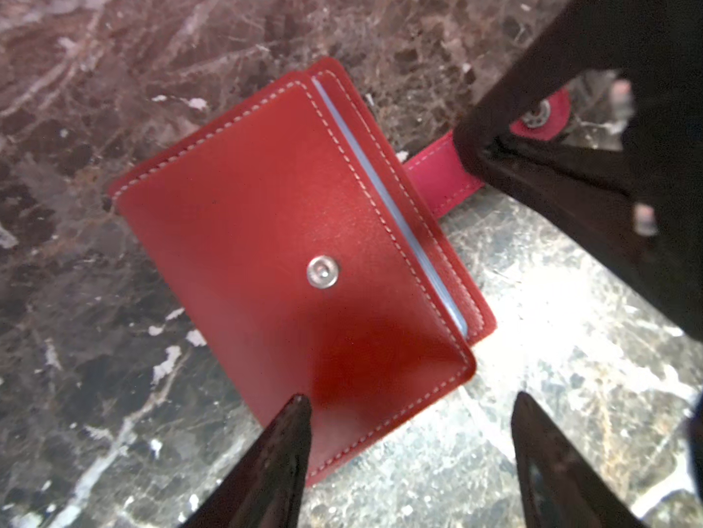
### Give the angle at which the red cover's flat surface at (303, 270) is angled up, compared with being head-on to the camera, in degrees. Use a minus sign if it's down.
-11

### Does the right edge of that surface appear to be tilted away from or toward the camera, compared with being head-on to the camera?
toward

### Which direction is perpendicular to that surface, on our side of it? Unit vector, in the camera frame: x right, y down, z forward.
[-0.12, 0.17, -0.98]

